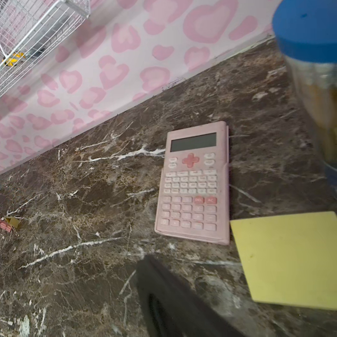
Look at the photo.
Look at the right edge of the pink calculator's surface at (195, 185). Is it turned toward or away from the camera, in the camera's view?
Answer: toward
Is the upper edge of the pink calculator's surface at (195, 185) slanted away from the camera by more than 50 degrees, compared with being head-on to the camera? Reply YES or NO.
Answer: NO
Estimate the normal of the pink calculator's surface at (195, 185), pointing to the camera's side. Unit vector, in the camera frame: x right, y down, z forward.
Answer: x=-0.40, y=-0.47, z=-0.79
